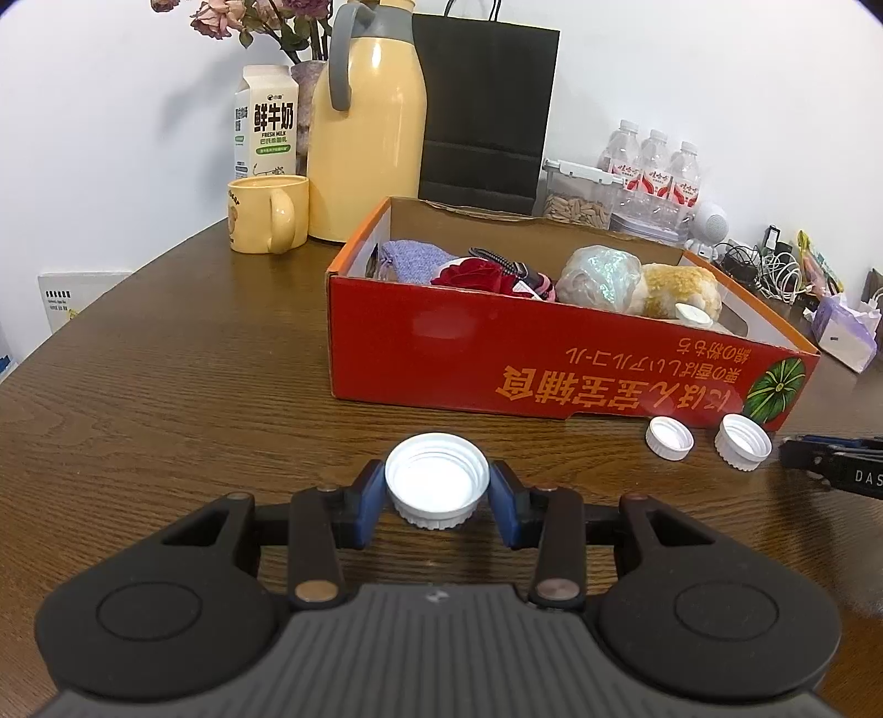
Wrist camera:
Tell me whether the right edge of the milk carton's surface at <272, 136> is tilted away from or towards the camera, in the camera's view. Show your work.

Normal (right, down, forward): x=0.67, y=0.43, z=-0.61
Result: Away from the camera.

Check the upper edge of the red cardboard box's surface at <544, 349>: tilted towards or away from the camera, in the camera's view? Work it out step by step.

Normal (right, down, forward): x=-0.01, y=0.57, z=-0.82
Result: Towards the camera.

